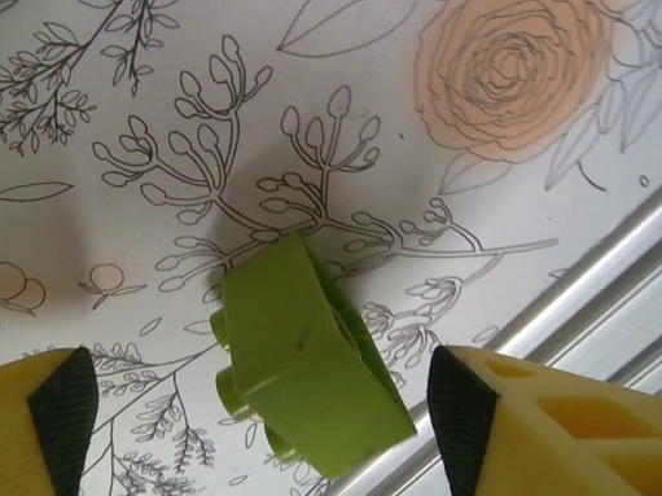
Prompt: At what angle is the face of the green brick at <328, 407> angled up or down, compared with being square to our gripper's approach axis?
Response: 0 degrees

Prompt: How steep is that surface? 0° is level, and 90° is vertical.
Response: 1 degree

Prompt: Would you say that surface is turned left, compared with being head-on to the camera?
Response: no

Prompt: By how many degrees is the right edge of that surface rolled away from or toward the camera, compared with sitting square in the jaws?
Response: away by 8 degrees

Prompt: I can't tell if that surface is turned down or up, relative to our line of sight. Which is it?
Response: down

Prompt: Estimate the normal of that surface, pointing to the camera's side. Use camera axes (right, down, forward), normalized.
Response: [0.26, 0.53, -0.80]

